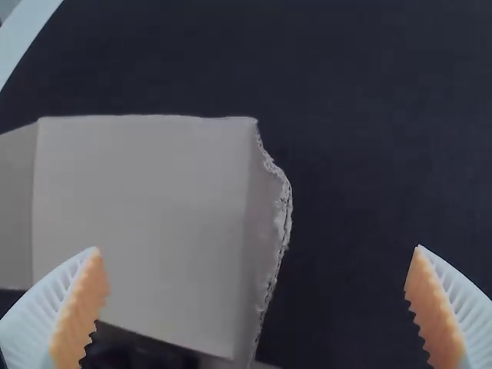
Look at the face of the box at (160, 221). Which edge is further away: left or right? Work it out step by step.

Normal (right, down, forward): x=-0.33, y=-0.01, z=-0.95
Result: The left edge

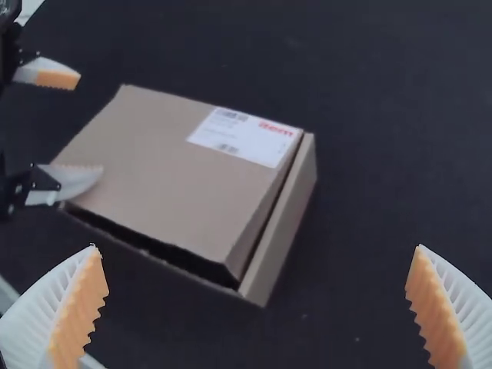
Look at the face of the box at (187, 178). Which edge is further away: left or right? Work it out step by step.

Normal (right, down, forward): x=-0.18, y=-0.52, z=-0.83
Result: The left edge

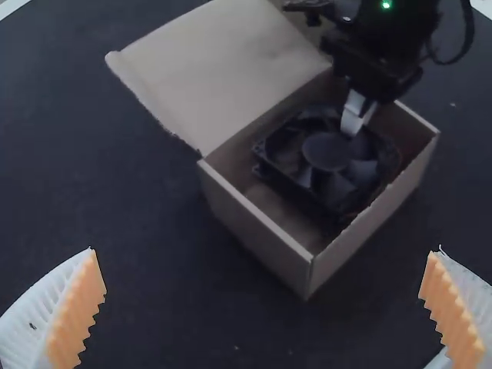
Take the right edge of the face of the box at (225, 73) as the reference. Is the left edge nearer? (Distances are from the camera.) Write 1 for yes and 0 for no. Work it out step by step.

Normal (right, down, forward): x=0.20, y=-0.22, z=-0.96
Result: 1

